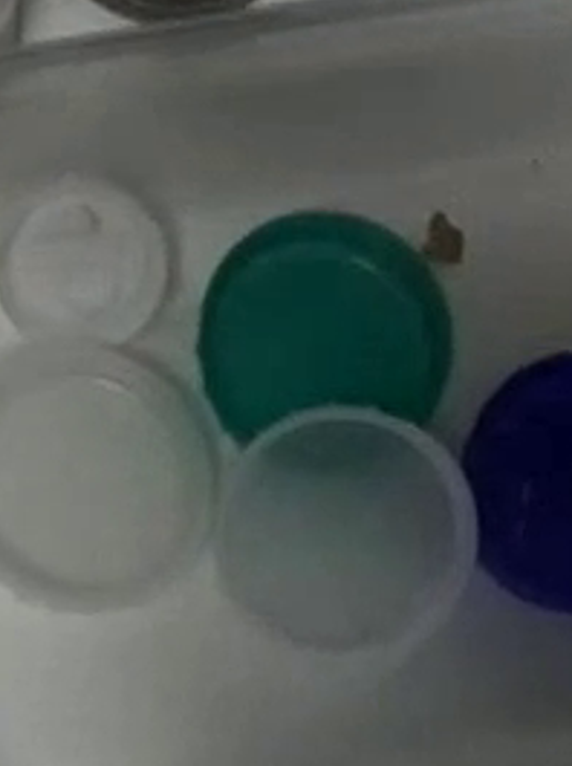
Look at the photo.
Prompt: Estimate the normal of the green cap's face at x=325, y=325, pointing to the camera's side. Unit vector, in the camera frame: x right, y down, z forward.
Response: (0.20, -0.27, -0.94)

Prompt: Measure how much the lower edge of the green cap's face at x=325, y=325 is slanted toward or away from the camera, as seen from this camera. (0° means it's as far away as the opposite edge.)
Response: toward by 17°

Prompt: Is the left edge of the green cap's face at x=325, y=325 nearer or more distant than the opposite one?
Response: nearer

